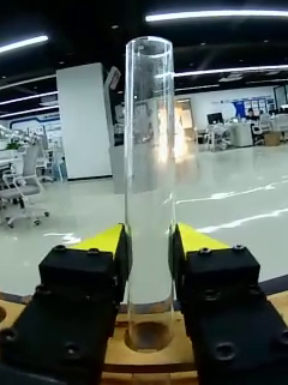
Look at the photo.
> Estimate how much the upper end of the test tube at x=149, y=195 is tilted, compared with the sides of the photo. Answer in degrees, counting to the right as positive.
0
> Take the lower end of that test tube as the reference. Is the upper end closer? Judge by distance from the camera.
Yes
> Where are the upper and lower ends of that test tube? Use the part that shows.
x=149, y=37 and x=151, y=350
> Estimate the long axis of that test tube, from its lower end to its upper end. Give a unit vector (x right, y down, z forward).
(-0.01, -0.99, -0.16)
